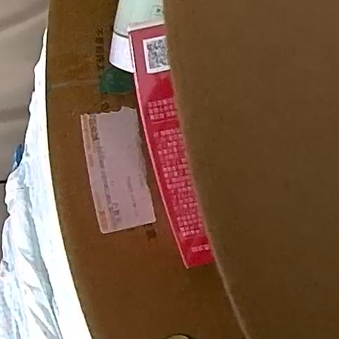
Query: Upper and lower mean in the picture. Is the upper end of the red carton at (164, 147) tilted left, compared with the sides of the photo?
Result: yes
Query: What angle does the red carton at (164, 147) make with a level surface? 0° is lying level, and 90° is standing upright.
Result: 17 deg
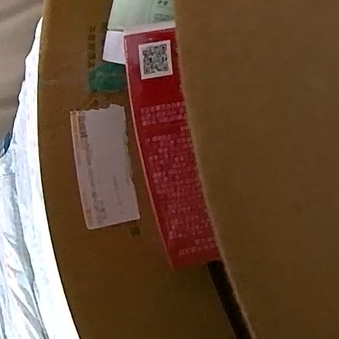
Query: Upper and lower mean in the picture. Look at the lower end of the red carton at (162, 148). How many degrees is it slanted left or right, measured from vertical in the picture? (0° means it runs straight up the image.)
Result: 12 deg right
